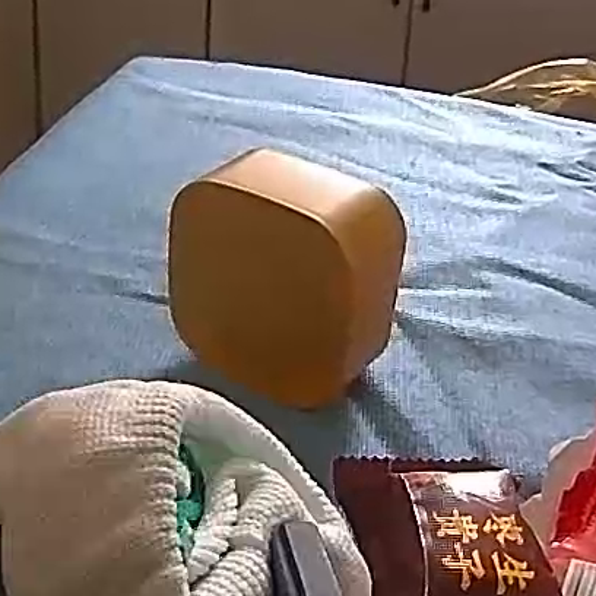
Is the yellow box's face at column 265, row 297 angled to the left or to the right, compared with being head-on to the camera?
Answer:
To the left
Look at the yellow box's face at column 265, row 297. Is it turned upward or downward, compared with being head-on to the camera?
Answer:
Downward
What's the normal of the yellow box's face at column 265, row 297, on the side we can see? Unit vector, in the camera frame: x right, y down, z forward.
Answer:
(-0.50, 0.40, -0.77)
